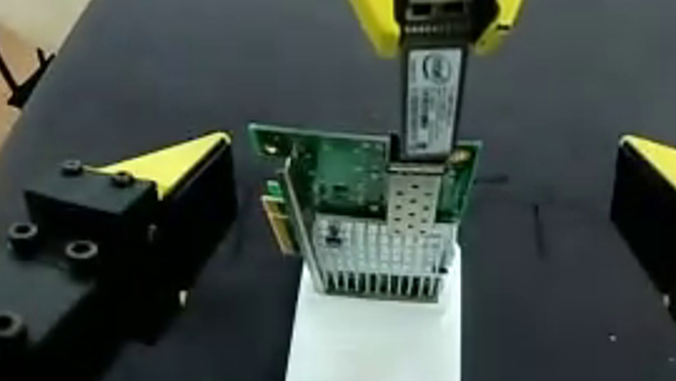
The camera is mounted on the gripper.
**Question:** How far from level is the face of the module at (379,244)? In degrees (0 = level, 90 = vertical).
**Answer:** 90 degrees.

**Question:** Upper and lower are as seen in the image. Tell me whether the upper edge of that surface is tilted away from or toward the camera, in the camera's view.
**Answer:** Toward the camera.

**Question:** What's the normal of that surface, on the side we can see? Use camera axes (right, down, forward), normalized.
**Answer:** x=-0.11, y=0.88, z=-0.47

